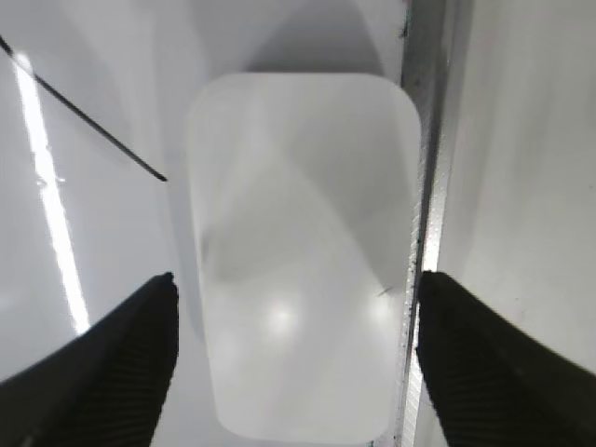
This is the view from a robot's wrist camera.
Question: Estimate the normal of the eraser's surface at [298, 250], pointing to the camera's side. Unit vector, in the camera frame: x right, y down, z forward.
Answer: x=-0.08, y=0.44, z=-0.89

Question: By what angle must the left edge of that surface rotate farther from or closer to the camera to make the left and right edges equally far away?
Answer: Turn it closer to the camera by 5 deg

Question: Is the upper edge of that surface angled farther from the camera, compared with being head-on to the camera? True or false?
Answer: False

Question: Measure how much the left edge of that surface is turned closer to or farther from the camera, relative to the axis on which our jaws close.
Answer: Farther by 6 deg

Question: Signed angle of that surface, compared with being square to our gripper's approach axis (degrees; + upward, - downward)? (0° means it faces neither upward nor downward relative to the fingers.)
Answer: 0

